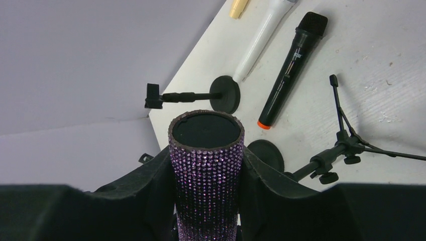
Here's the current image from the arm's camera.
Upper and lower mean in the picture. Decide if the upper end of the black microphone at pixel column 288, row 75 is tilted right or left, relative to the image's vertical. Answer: Right.
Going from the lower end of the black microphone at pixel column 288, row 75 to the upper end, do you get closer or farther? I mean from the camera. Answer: Closer.
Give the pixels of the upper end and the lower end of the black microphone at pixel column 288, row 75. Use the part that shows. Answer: column 318, row 14 and column 263, row 128
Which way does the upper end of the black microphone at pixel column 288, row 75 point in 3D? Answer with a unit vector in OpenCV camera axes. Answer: [0.25, -0.79, -0.56]
